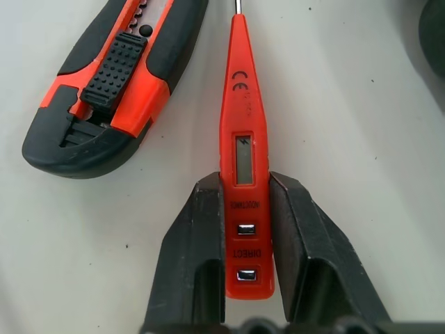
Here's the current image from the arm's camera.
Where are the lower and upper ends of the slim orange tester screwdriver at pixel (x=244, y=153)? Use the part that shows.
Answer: (x=249, y=299) and (x=238, y=0)
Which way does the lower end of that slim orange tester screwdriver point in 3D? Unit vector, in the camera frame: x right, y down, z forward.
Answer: x=0.02, y=0.97, z=-0.24
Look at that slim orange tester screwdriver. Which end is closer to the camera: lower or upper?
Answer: The lower end.
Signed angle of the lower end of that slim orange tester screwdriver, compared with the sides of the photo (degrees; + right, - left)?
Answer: 2
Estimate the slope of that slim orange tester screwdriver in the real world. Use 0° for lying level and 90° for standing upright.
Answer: 4°.
